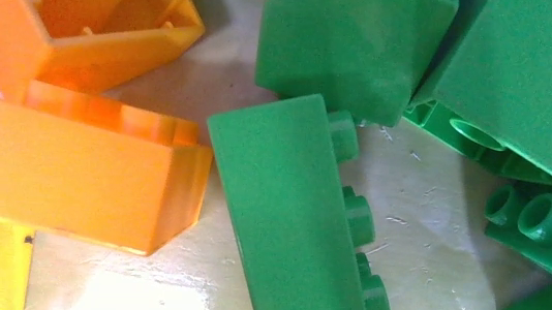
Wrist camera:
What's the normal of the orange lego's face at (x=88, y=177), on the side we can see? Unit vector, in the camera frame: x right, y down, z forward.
[-0.06, 0.02, -1.00]
